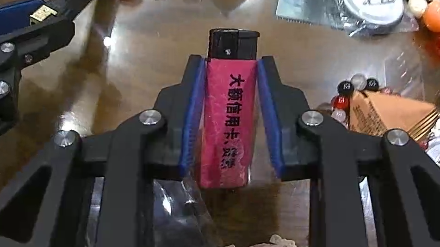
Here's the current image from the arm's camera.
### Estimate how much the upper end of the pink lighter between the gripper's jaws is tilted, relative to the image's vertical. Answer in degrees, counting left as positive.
-5

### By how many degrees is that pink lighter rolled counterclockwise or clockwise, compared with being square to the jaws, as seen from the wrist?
clockwise by 4 degrees

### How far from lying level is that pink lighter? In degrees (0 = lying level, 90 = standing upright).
38 degrees

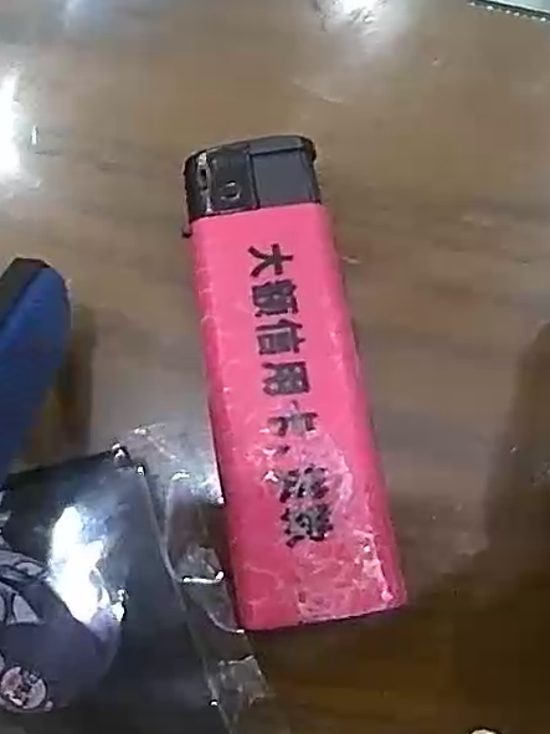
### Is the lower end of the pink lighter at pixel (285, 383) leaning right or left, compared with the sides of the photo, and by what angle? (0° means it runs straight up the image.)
right by 9 degrees

